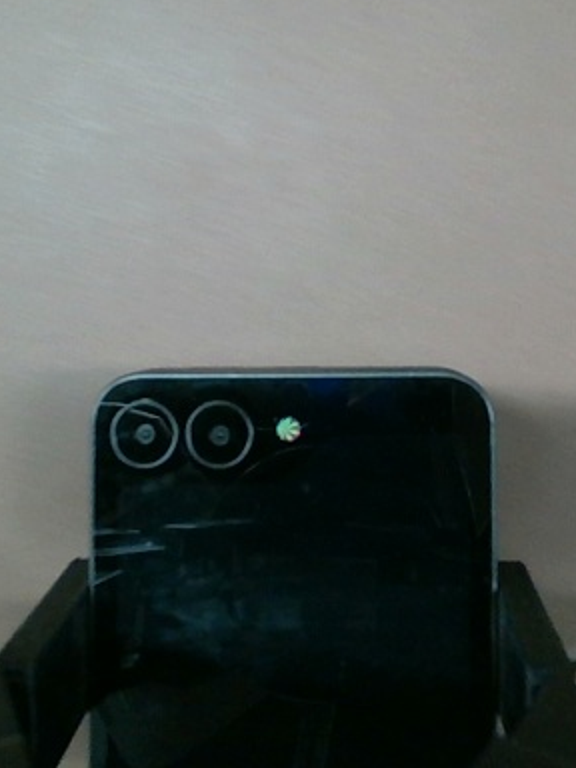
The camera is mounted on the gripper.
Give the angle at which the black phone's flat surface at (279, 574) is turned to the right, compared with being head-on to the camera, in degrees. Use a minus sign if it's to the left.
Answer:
-3
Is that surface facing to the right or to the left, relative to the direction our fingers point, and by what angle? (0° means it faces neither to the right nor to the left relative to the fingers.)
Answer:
2° to the right
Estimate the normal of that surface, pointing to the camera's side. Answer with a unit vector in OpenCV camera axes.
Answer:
(-0.05, 0.04, -1.00)
